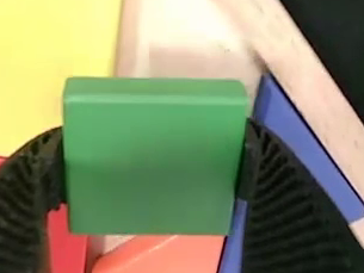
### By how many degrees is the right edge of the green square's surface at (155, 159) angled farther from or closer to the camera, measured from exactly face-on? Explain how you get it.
Normal (right, down, forward): (0.06, 0.53, -0.85)
Result: farther by 1 degree

